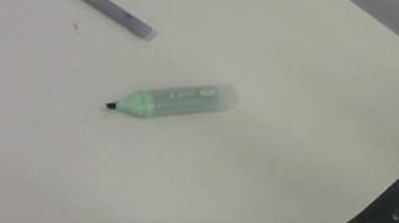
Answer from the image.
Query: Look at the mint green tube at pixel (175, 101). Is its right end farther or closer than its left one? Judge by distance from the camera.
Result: Farther.
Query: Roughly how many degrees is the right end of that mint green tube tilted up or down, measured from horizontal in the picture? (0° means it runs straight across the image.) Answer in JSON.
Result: {"direction": "up", "degrees": 5}
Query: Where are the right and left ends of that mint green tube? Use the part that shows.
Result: (237, 96) and (107, 107)
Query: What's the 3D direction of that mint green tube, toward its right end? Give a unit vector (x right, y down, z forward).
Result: x=0.92, y=-0.08, z=0.39
